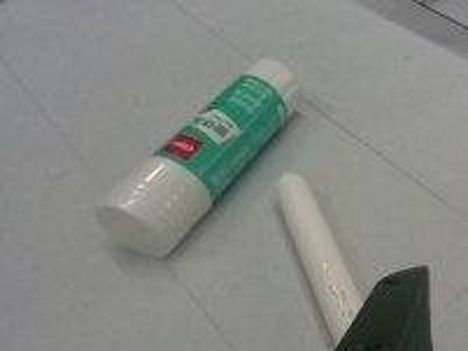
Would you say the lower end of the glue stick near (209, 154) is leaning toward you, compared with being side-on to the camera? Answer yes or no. yes
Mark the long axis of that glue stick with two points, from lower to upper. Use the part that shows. (123, 244) and (290, 71)
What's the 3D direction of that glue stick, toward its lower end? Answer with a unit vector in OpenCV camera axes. (-0.54, 0.66, -0.53)
